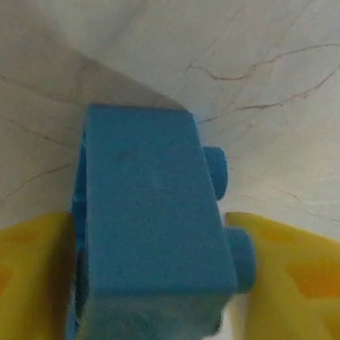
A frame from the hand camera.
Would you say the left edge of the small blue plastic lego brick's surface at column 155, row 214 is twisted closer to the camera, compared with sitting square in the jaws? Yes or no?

yes

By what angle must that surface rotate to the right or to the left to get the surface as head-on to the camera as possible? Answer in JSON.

{"turn": "left", "degrees": 12}

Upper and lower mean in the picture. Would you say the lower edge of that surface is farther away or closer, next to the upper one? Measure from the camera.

closer

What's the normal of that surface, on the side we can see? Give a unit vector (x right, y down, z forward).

x=0.20, y=-0.53, z=-0.82

